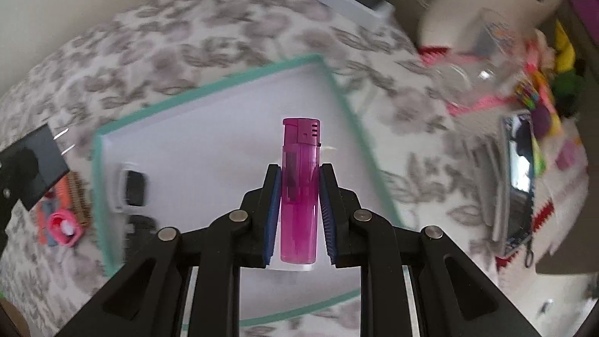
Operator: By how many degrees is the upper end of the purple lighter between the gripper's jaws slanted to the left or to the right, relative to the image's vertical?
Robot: 3 degrees right
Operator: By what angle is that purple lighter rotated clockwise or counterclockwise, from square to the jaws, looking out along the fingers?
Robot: 3 degrees CW
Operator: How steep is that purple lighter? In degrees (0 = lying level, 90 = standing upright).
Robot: 17 degrees
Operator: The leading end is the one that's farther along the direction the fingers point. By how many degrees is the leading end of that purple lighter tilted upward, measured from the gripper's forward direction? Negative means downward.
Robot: 65
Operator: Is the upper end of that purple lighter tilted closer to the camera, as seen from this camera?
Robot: yes
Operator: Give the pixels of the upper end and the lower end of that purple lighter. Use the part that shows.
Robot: (304, 118) and (296, 263)
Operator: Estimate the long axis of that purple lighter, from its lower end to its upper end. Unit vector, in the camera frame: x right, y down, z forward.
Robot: (0.05, -1.00, -0.07)
